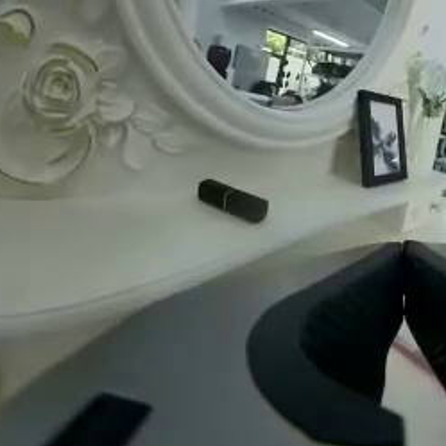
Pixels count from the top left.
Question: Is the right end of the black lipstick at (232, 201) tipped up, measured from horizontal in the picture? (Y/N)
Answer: N

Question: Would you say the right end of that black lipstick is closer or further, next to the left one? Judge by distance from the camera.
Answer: closer

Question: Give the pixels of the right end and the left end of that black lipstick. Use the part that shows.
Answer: (266, 215) and (198, 186)

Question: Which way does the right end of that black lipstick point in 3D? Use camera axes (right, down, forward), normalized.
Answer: x=0.78, y=0.37, z=-0.50

